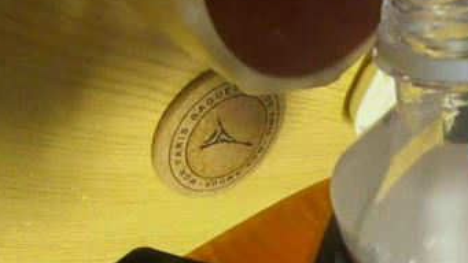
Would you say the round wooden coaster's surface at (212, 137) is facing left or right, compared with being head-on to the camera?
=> Right
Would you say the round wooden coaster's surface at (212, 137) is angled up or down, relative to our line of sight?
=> Down
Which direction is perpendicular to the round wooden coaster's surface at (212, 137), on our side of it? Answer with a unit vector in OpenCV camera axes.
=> [0.67, 0.43, -0.60]
